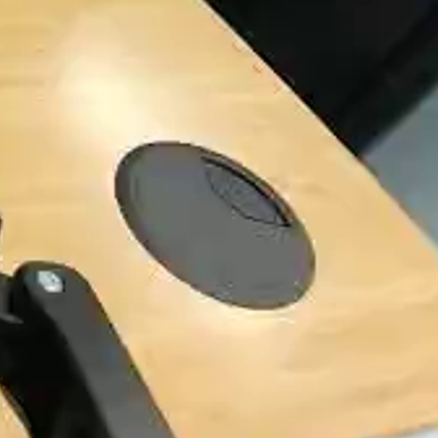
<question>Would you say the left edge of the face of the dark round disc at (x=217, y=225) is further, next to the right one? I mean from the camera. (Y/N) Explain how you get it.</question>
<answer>Normal (right, down, forward): x=0.48, y=-0.53, z=-0.70
Result: N</answer>
